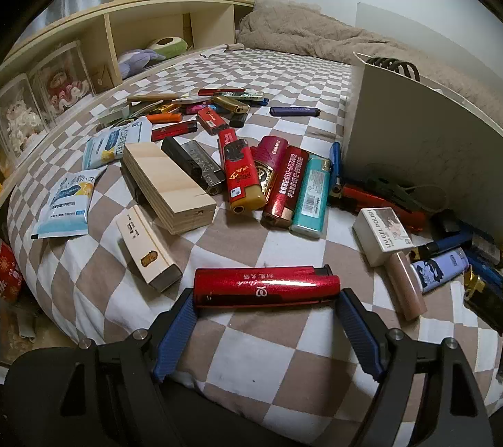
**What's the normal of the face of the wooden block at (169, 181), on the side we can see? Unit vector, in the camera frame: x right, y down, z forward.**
[0.30, -0.76, -0.57]

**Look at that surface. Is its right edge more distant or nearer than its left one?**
More distant.

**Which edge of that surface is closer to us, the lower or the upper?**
The lower edge.

